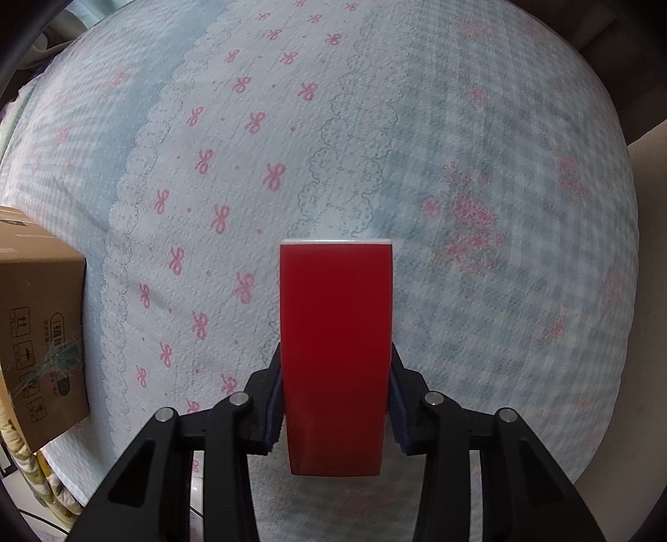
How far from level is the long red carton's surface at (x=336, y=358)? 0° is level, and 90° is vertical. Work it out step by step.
Normal (right, down, forward): x=-0.06, y=-0.04, z=-1.00
Up: x=-0.04, y=-0.01, z=-1.00
Result: 2 degrees
